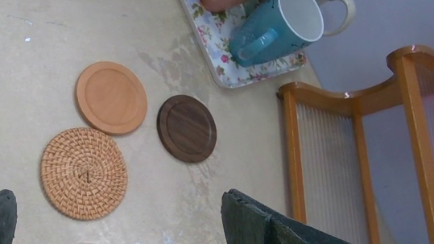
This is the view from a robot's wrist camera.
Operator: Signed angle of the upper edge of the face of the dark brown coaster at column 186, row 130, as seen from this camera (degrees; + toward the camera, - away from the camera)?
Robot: -21
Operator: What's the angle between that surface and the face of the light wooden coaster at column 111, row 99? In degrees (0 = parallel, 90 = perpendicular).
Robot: 0 degrees.
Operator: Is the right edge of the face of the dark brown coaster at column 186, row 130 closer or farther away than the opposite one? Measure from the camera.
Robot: Farther away.
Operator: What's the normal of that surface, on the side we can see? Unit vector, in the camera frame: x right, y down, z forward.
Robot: x=0.64, y=-0.30, z=-0.71
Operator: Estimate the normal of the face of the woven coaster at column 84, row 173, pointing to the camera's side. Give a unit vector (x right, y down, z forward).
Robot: x=0.64, y=-0.30, z=-0.71
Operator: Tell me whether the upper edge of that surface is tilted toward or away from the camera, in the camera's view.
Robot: Away.
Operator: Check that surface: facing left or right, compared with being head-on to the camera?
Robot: Right.
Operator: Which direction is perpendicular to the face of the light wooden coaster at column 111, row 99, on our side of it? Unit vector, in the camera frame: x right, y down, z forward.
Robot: x=0.64, y=-0.31, z=-0.71
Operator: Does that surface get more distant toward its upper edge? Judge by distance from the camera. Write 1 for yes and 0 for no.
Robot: 1
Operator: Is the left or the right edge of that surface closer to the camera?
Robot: Left.
